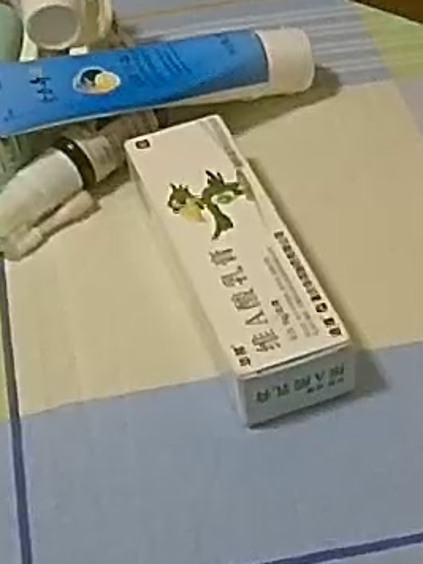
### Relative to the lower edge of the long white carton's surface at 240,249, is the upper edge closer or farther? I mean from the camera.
farther

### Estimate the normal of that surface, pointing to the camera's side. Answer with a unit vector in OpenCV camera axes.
[-0.08, -0.69, -0.72]

